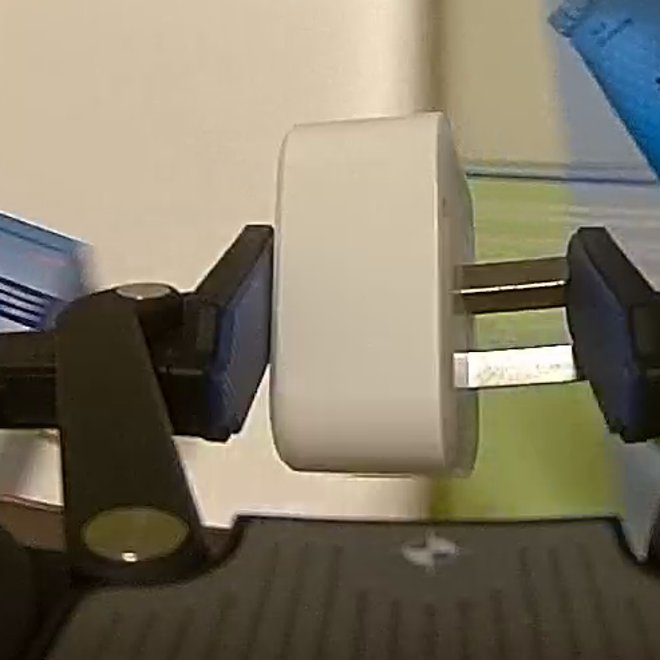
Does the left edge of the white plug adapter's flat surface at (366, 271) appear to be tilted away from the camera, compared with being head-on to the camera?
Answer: yes
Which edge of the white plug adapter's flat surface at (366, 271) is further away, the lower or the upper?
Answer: the upper edge
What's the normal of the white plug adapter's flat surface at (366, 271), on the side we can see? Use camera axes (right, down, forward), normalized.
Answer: [-0.19, -0.26, -0.95]
